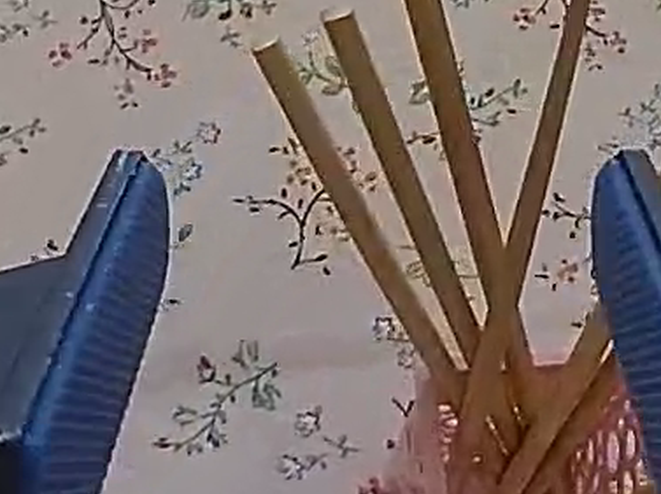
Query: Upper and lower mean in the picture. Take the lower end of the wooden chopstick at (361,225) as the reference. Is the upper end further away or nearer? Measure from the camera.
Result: nearer
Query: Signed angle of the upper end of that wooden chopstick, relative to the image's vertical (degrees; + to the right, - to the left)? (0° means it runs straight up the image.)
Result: -29
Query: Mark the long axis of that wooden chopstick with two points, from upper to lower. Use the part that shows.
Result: (262,43) and (462,404)
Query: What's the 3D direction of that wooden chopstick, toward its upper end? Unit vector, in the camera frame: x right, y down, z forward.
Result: x=-0.43, y=-0.75, z=-0.50
